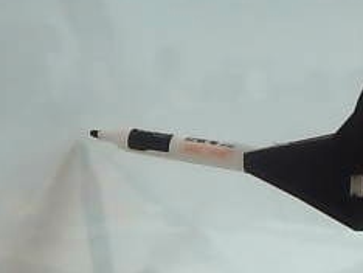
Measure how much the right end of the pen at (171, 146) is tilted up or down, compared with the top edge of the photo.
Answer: 10 deg down
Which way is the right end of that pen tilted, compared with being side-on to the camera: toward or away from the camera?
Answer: toward
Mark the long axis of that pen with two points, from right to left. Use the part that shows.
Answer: (250, 160) and (90, 131)
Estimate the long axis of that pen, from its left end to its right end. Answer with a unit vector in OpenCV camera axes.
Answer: x=0.70, y=0.10, z=-0.71
